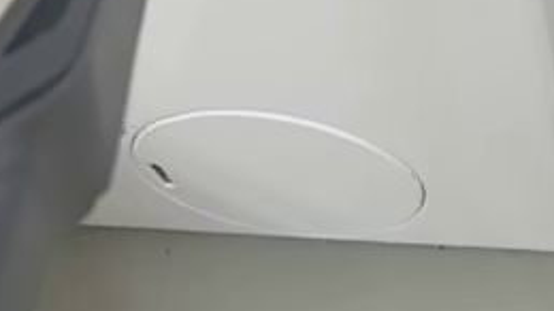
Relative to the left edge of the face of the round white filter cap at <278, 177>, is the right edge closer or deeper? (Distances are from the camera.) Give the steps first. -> Normal (right, down, forward): [-0.17, 0.91, -0.38]
Result: closer
